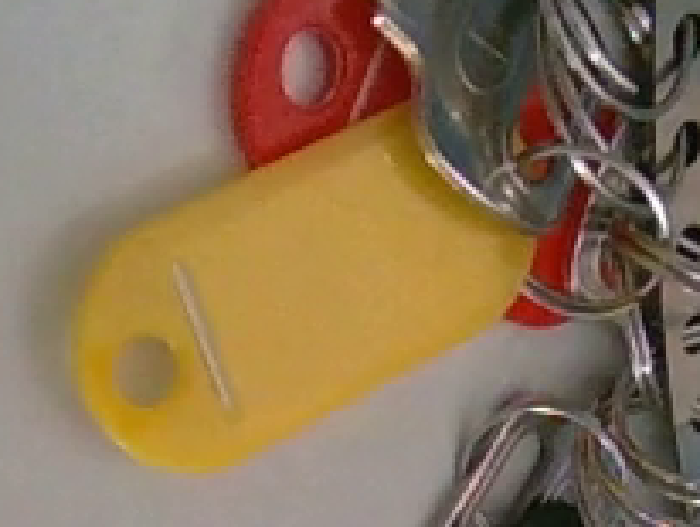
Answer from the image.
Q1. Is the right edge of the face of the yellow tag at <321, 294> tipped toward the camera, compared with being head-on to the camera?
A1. no

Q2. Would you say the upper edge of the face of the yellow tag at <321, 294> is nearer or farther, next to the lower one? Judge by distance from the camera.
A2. nearer

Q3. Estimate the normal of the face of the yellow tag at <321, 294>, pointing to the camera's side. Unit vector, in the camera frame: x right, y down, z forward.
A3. x=0.54, y=0.16, z=-0.83

